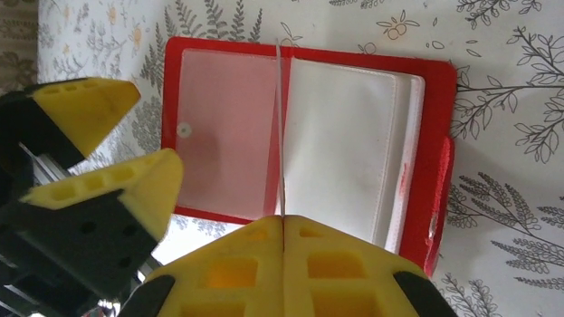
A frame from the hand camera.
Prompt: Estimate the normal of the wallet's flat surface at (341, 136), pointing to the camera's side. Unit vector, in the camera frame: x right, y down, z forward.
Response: [-0.63, 0.21, -0.75]

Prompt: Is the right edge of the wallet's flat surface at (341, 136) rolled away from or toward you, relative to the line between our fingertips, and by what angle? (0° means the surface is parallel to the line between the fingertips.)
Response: 40° toward

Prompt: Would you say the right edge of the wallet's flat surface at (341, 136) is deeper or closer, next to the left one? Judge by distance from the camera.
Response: closer

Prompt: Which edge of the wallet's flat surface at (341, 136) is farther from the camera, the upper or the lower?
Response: lower

